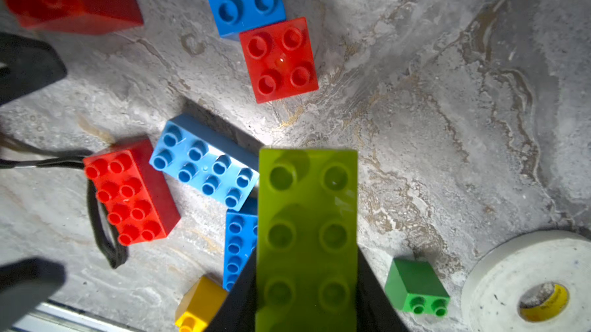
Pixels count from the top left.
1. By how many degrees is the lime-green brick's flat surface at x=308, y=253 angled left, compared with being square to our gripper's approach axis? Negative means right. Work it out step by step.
Normal (right, down, forward): x=-0.07, y=0.15, z=-0.99
Fingers: x=0.05, y=-0.57, z=0.82
Result: 1
